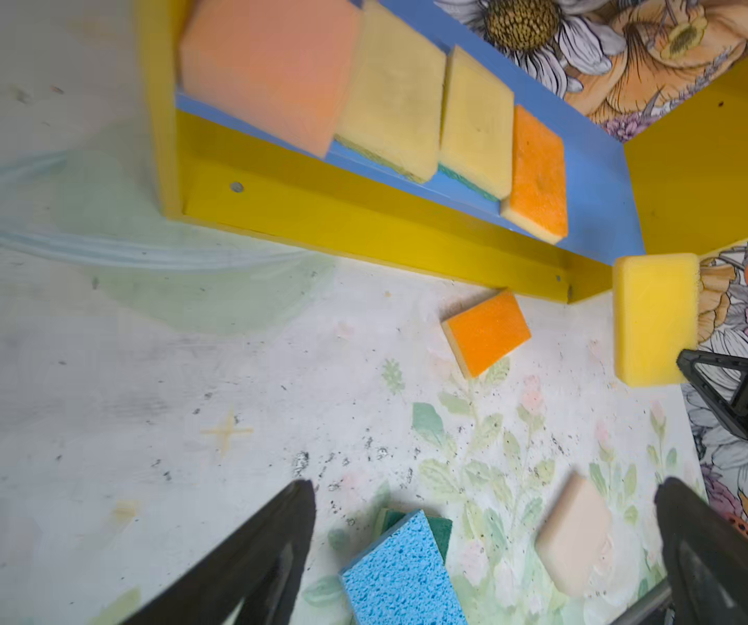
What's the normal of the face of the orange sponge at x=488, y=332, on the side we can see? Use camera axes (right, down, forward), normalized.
[0.32, -0.26, -0.91]
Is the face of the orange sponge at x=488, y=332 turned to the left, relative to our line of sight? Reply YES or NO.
NO
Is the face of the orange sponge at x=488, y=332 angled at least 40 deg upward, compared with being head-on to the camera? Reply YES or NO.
NO
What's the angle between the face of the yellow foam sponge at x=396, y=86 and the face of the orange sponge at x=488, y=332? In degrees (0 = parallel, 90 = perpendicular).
3 deg
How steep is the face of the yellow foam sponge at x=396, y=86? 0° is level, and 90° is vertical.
1 deg
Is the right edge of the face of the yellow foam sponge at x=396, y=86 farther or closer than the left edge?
farther
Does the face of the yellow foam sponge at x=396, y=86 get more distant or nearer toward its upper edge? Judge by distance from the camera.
more distant
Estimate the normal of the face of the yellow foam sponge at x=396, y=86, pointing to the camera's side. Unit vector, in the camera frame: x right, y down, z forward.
[0.37, -0.25, -0.90]
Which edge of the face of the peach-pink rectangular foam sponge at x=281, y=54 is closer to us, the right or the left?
the left edge
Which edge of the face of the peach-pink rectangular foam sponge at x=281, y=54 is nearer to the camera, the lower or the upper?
the lower edge
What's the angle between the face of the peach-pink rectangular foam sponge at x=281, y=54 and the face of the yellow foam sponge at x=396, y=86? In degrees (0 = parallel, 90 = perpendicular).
3 deg
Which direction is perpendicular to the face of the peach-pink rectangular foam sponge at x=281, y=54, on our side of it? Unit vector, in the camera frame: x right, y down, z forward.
[0.40, -0.23, -0.89]
